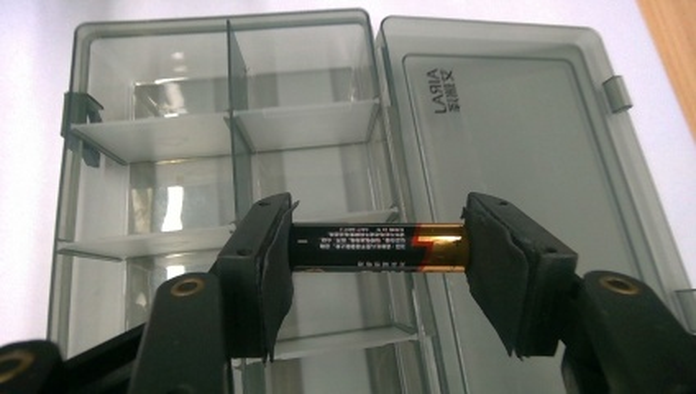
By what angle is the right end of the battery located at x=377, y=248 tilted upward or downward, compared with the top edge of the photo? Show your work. Ends: right x=468, y=249; left x=290, y=247
Result: 0°
